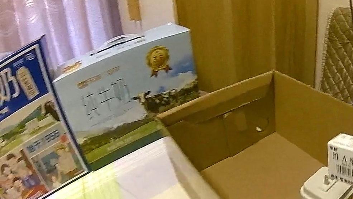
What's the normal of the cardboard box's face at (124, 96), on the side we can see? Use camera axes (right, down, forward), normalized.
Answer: (0.34, 0.32, -0.88)
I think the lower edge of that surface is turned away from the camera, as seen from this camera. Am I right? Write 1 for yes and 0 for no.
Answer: 1
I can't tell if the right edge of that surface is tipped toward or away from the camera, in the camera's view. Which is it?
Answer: away
